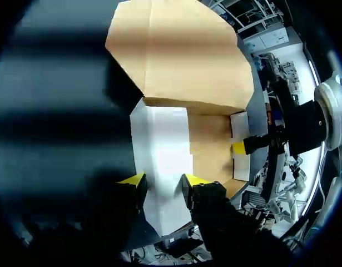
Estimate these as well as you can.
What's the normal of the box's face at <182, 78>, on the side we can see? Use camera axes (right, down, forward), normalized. x=0.50, y=0.16, z=-0.85
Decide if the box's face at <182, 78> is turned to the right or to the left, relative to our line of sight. Right.
